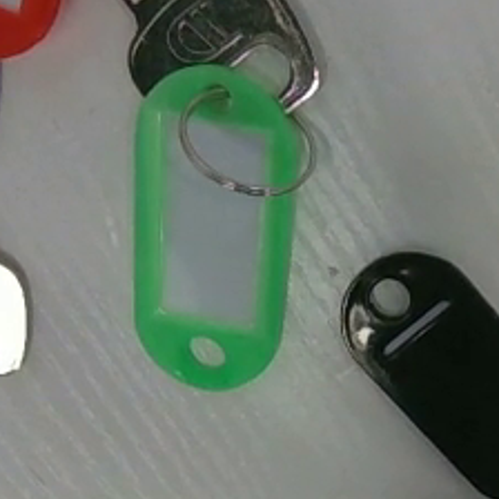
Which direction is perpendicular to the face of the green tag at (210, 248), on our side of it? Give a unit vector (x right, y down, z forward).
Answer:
x=-0.27, y=0.28, z=-0.92
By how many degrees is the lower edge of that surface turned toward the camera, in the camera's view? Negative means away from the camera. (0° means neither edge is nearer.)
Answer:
-17
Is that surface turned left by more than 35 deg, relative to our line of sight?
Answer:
No.
